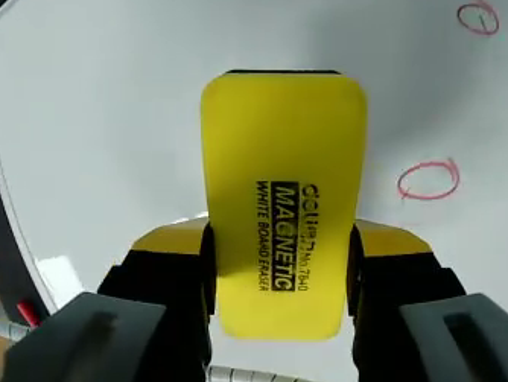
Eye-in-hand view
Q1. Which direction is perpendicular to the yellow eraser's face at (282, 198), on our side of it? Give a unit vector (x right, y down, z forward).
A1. [-0.12, 0.38, -0.92]

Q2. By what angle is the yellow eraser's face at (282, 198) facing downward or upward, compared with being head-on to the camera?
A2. Down by 23 deg.

